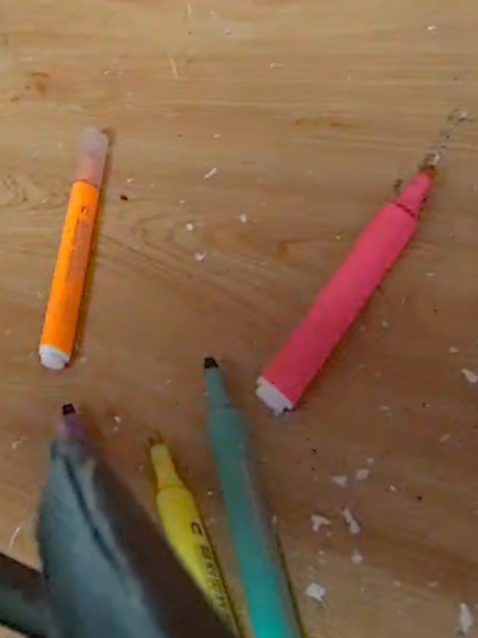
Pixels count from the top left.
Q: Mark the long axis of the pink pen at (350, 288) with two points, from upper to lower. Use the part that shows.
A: (435, 167) and (266, 406)
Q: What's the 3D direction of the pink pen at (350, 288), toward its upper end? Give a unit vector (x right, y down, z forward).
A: [0.60, -0.77, 0.22]
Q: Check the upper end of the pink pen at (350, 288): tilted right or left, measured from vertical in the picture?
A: Right
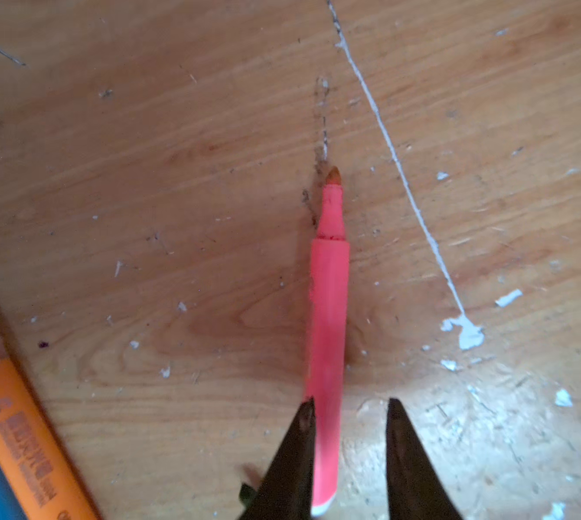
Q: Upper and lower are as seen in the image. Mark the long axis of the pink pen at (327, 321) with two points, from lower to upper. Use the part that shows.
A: (324, 515) and (330, 167)
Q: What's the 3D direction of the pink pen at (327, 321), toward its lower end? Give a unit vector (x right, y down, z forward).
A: [-0.02, 1.00, 0.01]
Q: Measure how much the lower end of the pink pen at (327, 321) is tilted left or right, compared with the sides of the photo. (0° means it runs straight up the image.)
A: Left by 1 deg
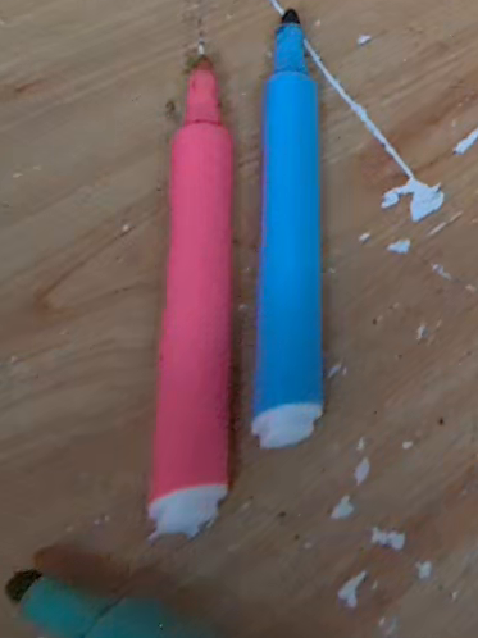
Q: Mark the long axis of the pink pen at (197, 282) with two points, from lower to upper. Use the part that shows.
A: (187, 536) and (206, 58)
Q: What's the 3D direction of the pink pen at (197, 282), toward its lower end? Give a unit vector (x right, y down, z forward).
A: [0.08, 0.92, -0.38]
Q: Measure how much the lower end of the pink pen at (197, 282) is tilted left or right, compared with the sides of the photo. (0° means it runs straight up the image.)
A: Left by 2 deg
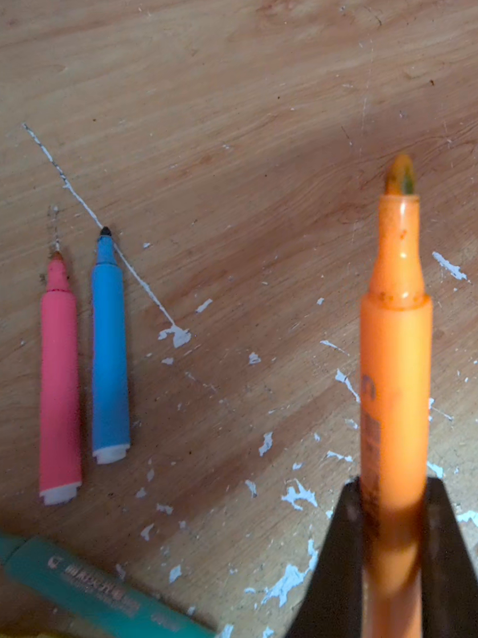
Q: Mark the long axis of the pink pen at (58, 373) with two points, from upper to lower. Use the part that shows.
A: (58, 252) and (58, 504)
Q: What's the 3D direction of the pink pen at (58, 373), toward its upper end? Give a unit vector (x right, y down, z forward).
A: [-0.16, -0.93, 0.34]
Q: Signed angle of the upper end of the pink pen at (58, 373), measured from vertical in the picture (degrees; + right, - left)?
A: 0
